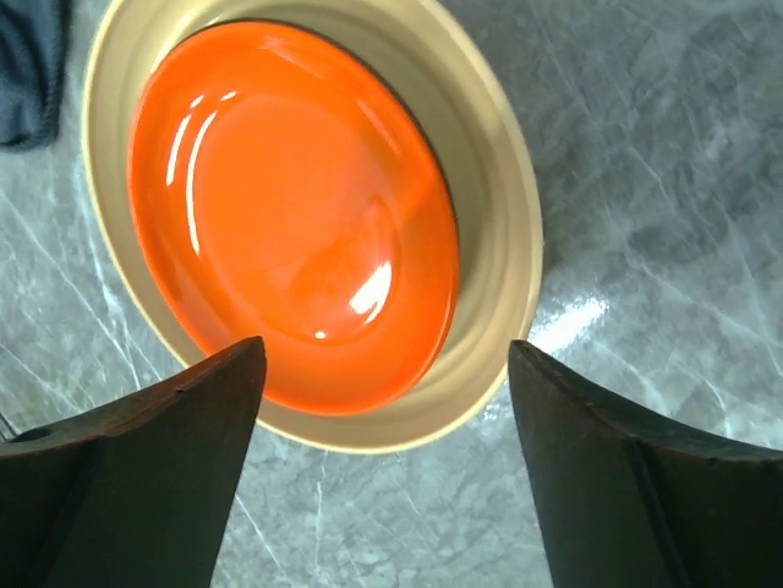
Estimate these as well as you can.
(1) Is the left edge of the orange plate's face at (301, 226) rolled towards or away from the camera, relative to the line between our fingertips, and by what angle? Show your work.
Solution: Normal (right, down, forward): [-0.45, 0.39, -0.81]
Line between the fingertips: [1.00, 0.00, -0.03]
Result: Away by 25°
